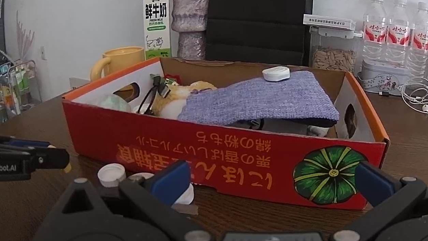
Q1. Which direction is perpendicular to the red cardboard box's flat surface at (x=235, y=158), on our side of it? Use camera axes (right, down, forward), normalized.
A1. (-0.34, 0.45, -0.83)

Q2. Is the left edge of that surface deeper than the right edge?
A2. yes

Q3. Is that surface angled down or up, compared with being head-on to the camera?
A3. down

